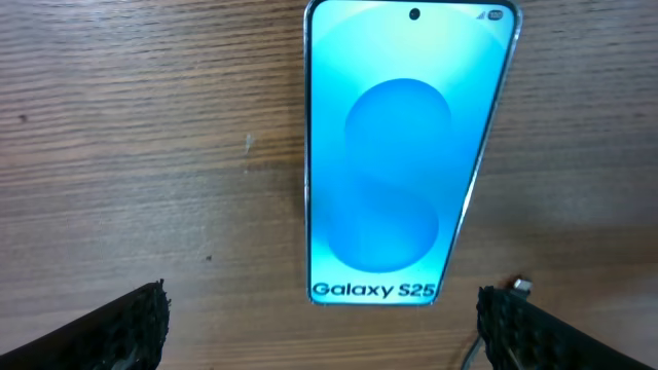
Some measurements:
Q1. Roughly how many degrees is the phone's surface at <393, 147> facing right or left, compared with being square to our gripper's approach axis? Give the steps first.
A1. Normal (right, down, forward): x=0.01, y=0.51, z=-0.86
Fingers: x=0.00, y=-0.44, z=0.90
Result: Right by 1°

